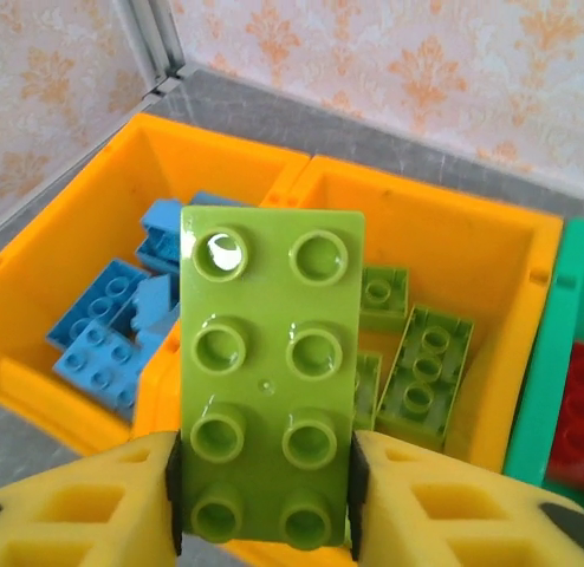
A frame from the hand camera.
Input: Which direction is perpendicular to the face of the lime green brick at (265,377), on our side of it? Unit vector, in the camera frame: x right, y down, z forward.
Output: [0.00, 0.10, -1.00]
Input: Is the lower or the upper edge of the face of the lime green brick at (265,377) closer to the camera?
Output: upper
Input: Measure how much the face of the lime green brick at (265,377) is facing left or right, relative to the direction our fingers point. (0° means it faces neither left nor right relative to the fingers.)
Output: 3 degrees left
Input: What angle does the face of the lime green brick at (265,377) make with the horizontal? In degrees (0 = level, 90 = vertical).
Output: 40 degrees
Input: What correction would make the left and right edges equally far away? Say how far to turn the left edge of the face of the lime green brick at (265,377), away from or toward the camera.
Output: turn it 4 degrees toward the camera
